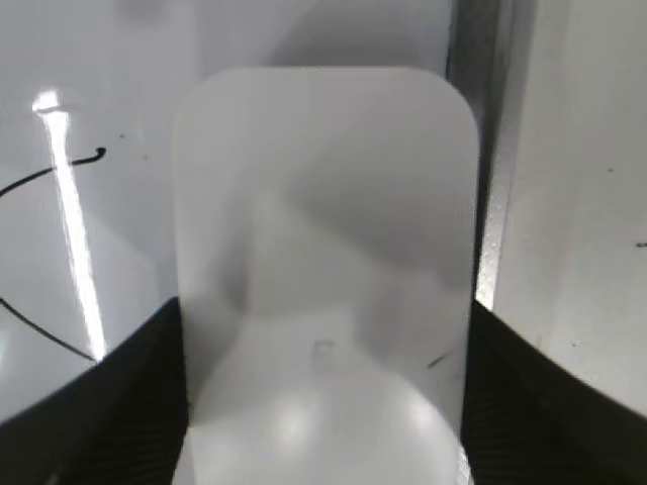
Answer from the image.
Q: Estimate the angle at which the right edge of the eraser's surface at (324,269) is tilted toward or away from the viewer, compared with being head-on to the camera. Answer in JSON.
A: {"direction": "toward", "degrees": 3}
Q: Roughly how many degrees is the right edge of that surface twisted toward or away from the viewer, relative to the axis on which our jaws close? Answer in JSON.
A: {"direction": "toward", "degrees": 4}
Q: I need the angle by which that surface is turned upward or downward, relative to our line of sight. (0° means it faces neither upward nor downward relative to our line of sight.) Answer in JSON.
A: {"direction": "down", "degrees": 16}
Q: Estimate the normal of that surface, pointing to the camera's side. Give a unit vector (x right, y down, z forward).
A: x=-0.05, y=0.22, z=-0.97
